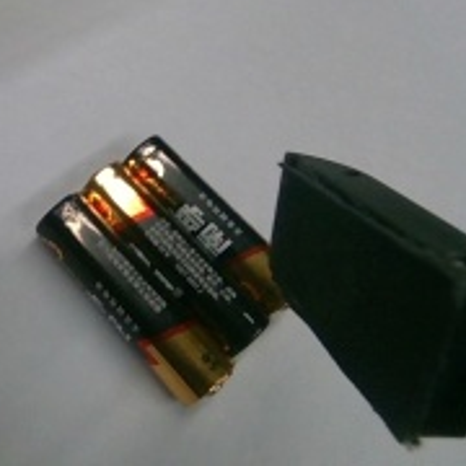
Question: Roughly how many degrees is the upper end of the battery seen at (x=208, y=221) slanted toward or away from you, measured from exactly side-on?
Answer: 2 degrees away.

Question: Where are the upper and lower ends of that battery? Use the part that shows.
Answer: (x=137, y=146) and (x=287, y=304)

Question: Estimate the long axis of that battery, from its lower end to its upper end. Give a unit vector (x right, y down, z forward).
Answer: (-0.67, -0.74, 0.00)

